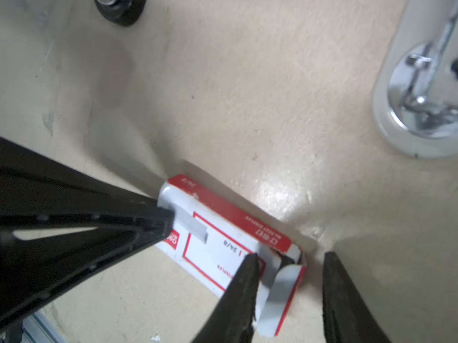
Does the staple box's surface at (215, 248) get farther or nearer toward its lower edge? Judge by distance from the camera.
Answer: Farther
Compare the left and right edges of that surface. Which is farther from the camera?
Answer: The left edge
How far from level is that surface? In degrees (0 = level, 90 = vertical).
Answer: 1 deg
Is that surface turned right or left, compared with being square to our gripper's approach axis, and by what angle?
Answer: 23 deg left
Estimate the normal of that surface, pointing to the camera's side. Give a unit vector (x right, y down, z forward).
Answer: x=-0.60, y=0.23, z=-0.77
